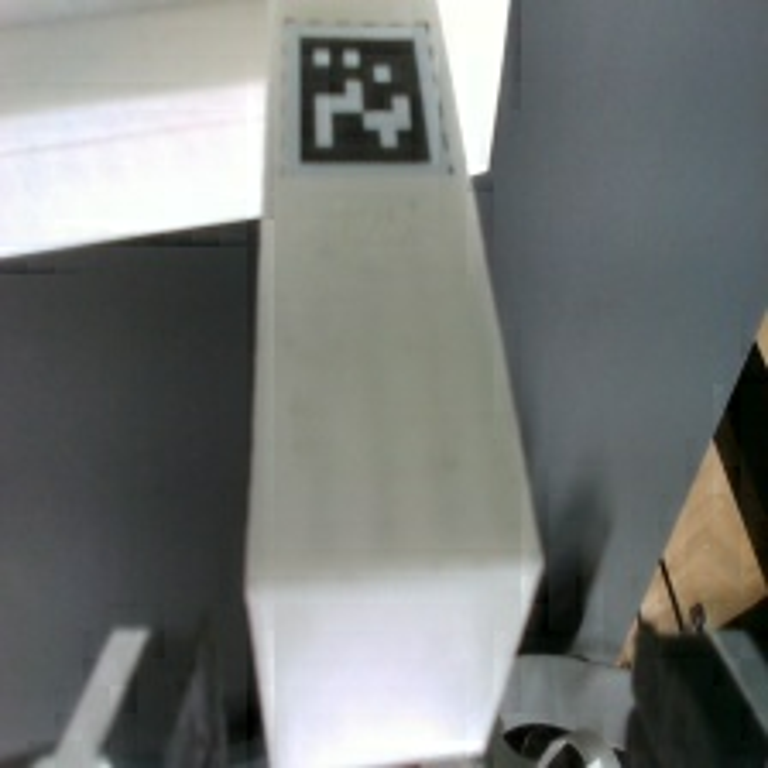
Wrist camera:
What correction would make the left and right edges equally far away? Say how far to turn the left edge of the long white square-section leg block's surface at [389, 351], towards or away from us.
turn it away from us by 5 degrees

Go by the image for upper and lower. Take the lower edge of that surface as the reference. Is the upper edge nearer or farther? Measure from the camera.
farther

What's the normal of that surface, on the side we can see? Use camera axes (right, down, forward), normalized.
[0.06, -0.64, -0.77]

